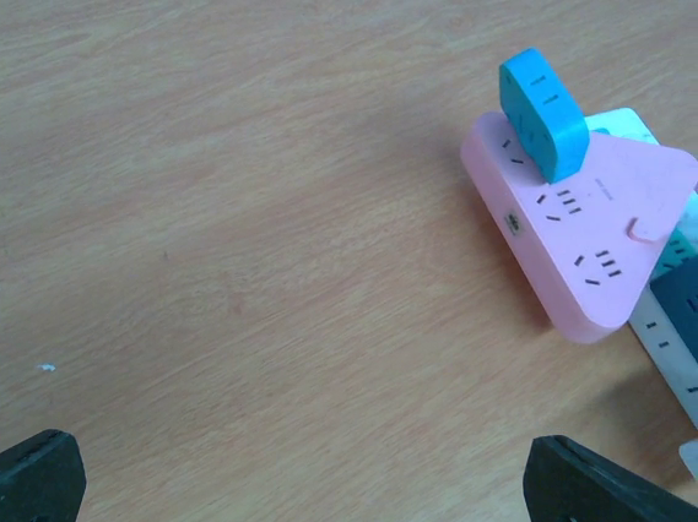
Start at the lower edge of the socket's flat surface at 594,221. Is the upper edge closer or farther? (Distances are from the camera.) Farther.
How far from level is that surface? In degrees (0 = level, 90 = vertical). 7°.
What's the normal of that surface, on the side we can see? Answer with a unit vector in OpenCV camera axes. [0.06, -0.41, -0.91]
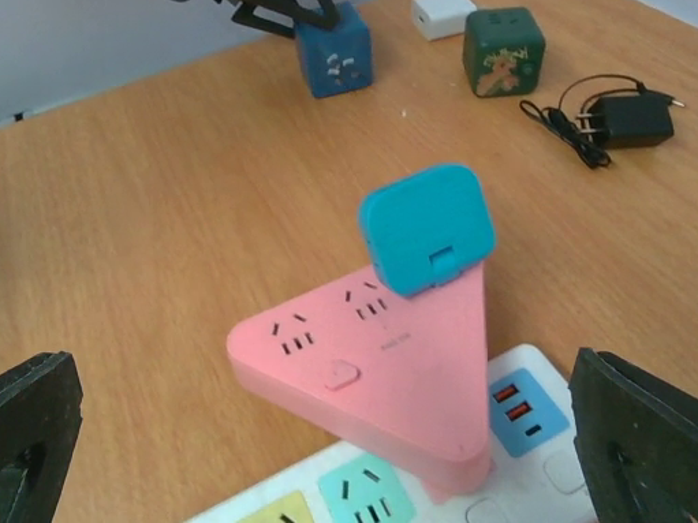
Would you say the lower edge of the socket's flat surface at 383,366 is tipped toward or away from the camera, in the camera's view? Toward.
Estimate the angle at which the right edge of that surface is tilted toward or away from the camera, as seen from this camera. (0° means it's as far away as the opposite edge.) Toward by 4°.
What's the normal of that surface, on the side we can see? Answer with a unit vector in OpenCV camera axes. [-0.11, -0.67, -0.74]
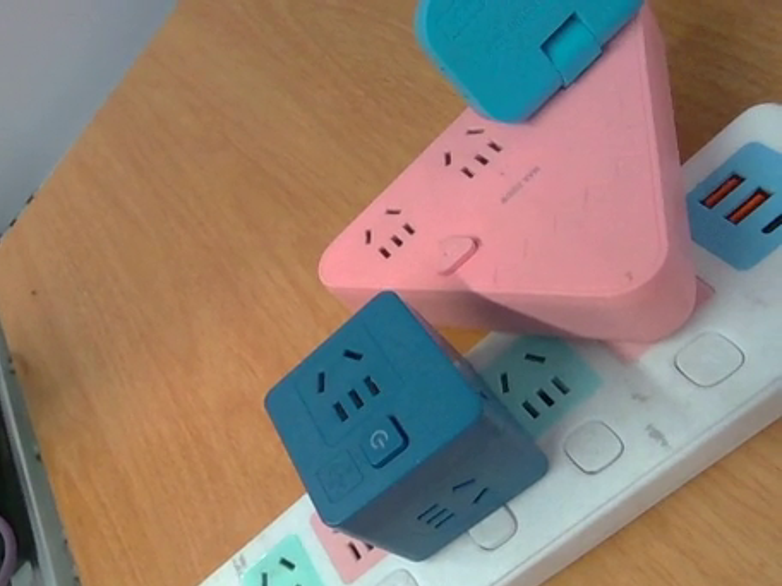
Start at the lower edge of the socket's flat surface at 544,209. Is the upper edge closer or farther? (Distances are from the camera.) Farther.
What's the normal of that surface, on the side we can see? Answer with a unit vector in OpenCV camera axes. [-0.51, -0.49, -0.71]
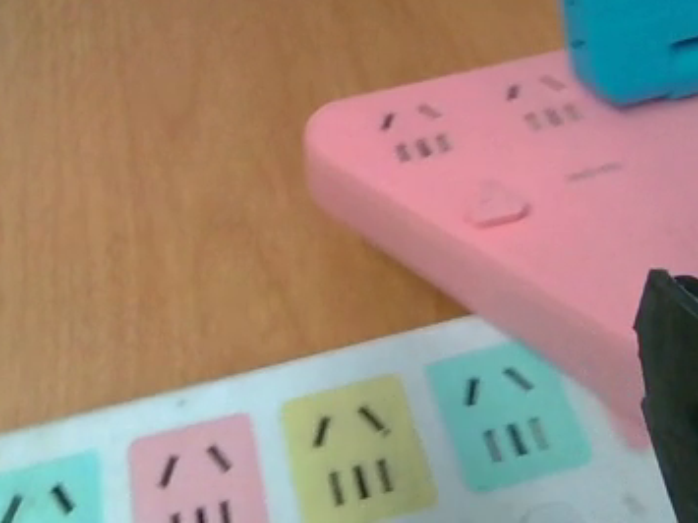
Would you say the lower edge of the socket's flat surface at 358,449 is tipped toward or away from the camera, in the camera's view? Toward.
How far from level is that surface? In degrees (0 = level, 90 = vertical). 0°.
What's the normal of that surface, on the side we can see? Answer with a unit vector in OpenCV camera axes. [-0.02, -0.46, -0.89]
